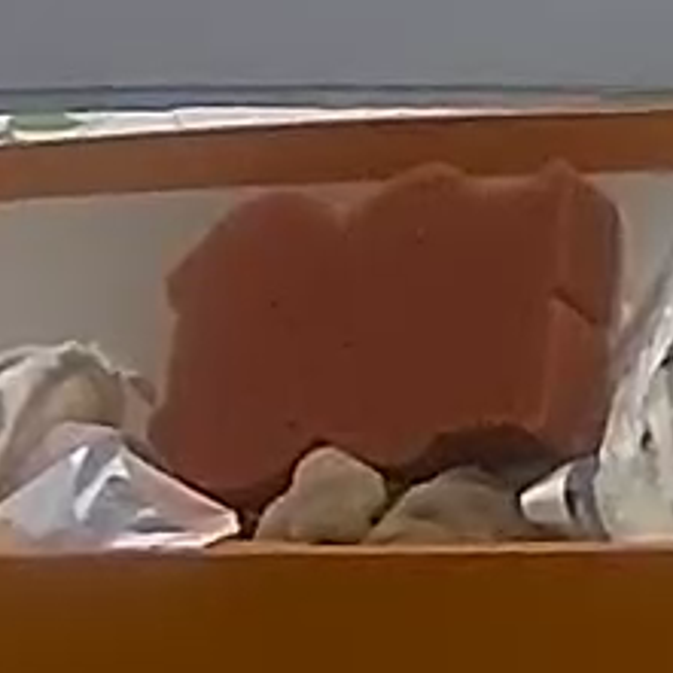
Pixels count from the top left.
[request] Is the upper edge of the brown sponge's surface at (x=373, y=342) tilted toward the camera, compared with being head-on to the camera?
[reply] no
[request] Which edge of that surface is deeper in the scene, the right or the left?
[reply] the left edge
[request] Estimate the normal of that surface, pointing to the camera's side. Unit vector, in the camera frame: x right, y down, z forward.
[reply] (-0.56, -0.32, -0.76)
